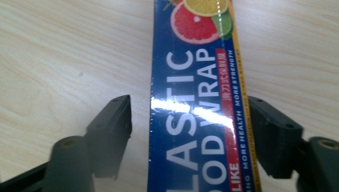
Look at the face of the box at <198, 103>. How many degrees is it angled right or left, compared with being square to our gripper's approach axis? left by 4°
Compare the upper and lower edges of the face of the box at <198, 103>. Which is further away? upper
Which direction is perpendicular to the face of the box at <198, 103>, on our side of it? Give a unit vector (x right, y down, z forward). (-0.04, -0.32, -0.95)
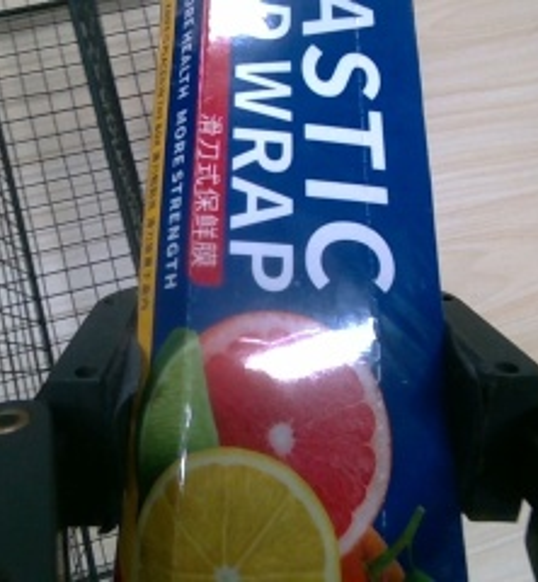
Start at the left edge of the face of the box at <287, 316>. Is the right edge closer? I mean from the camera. no
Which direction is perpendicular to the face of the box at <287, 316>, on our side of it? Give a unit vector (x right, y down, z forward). (0.18, -0.30, -0.94)
